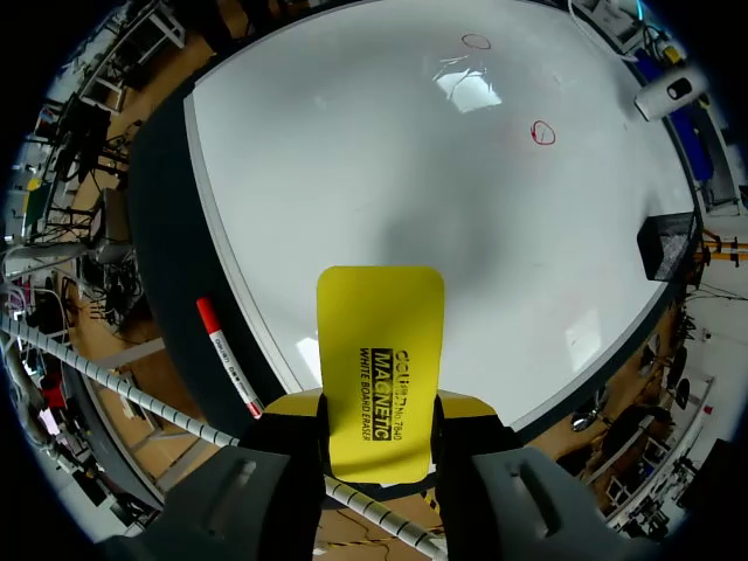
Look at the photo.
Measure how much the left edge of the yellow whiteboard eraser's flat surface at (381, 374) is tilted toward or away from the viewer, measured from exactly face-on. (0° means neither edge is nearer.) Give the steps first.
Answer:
Normal (right, down, forward): [-0.05, -0.01, -1.00]
Result: 1 degree away.
